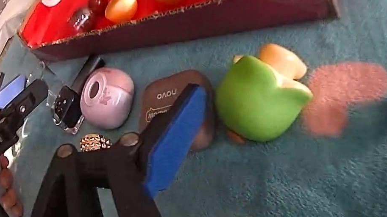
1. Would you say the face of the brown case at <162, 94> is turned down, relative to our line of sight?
No.
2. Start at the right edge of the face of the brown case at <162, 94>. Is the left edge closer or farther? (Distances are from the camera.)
Farther.
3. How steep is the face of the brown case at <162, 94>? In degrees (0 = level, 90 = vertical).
0°.
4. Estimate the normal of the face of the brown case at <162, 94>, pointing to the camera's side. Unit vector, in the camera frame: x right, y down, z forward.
x=-0.53, y=-0.40, z=-0.75
